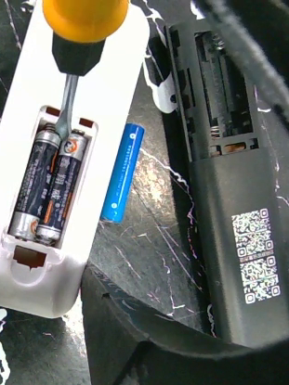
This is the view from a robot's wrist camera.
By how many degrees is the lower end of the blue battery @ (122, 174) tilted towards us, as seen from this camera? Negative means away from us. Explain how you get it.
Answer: Ends: lower (109, 221); upper (135, 124)
Axis, upper to lower (right, down, forward): x=-0.23, y=0.96, z=-0.18
Result: 12
